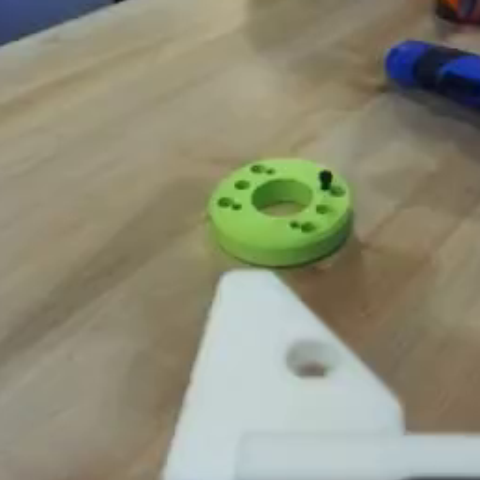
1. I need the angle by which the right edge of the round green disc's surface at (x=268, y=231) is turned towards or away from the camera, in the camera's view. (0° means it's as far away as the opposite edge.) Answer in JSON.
{"direction": "towards", "degrees": 7}
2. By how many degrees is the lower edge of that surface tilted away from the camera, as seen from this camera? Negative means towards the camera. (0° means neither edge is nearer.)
-48
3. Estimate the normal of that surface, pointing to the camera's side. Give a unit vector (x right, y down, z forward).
x=-0.11, y=-0.73, z=-0.67
